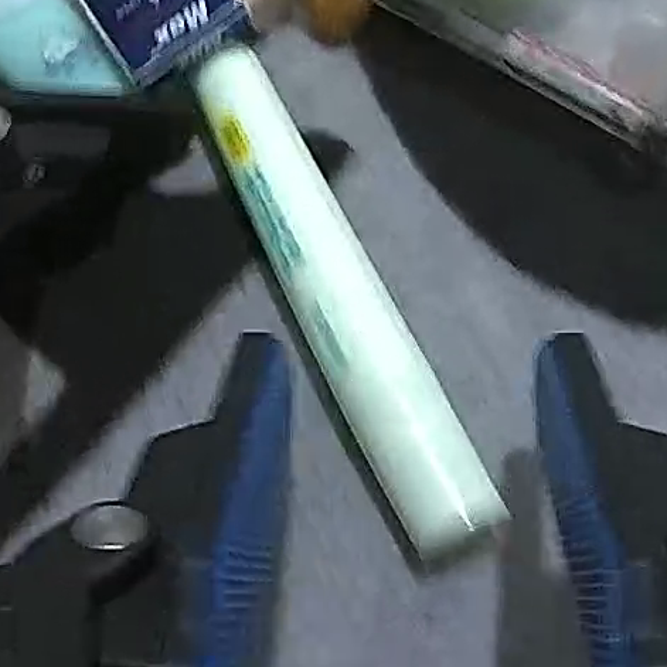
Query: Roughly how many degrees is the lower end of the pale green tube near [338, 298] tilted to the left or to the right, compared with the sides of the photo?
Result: 27 degrees to the right.
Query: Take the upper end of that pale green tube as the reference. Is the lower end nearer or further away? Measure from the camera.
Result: Nearer.
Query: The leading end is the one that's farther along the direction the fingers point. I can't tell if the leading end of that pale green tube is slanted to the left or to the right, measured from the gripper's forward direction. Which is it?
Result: To the left.
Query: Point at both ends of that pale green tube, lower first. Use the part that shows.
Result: [467, 543] and [217, 49]
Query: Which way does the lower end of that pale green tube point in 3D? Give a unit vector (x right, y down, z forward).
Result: [0.41, 0.83, -0.37]
